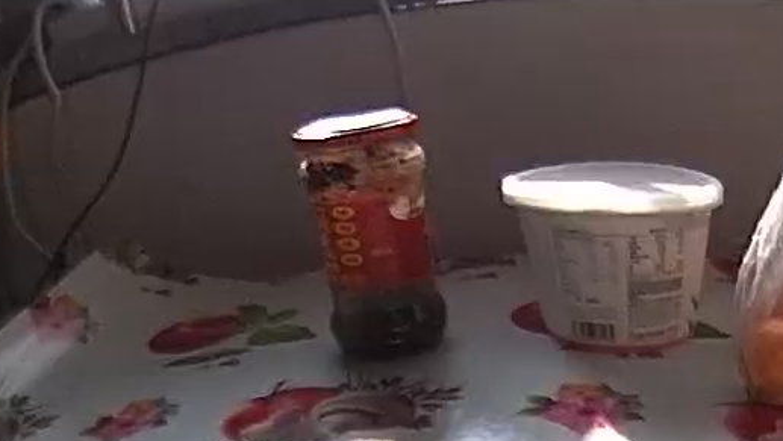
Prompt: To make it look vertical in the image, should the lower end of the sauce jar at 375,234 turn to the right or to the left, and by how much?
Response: Turn it 8° left.

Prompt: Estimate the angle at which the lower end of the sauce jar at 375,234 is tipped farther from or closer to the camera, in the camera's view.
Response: 14° farther.

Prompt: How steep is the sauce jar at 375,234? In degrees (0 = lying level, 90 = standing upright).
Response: 87°.

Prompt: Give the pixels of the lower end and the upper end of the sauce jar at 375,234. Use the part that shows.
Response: 391,360 and 358,110

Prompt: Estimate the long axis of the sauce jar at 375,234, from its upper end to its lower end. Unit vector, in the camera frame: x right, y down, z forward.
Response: [0.11, 0.97, 0.22]

